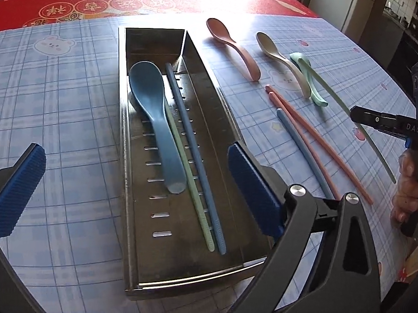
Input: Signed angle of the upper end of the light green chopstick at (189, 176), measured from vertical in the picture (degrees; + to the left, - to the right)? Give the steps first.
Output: Ends: upper (164, 100); lower (212, 251)
Result: 17
